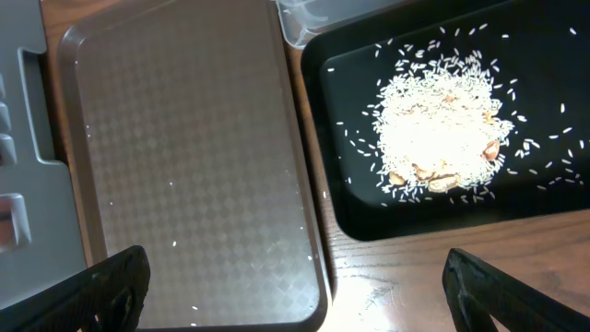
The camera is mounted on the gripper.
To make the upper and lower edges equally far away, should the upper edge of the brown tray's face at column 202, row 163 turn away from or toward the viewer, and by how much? Turn it 2° away from the viewer
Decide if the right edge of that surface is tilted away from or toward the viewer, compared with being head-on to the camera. Toward
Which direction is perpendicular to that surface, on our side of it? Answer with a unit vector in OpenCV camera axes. x=-0.27, y=0.04, z=-0.96
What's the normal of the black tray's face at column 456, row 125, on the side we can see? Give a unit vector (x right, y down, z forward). x=-0.27, y=0.04, z=-0.96
